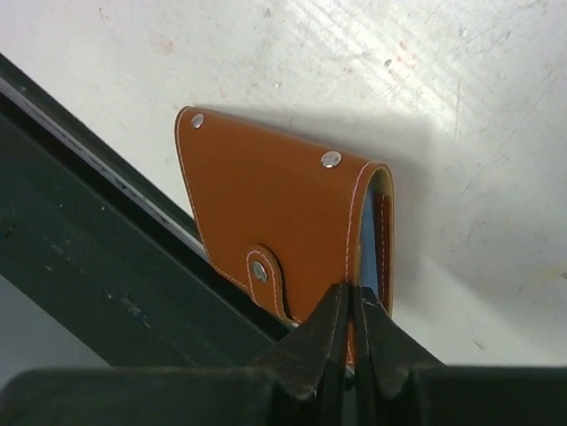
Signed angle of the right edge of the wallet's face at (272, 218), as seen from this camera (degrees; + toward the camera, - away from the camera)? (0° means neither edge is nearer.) 51
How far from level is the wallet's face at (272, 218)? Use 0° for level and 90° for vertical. 17 degrees
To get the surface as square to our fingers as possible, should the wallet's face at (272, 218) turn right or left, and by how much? Turn it 41 degrees right
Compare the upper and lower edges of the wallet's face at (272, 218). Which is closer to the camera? Upper
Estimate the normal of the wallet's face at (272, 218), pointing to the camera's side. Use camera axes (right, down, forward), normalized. [-0.73, 0.27, -0.63]
